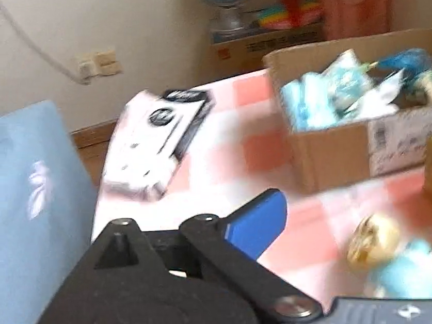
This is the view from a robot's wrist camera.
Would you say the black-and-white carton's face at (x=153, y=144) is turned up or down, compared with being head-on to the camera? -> up
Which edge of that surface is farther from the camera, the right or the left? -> left
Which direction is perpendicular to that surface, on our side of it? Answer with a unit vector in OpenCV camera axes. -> (-0.25, -0.72, -0.65)
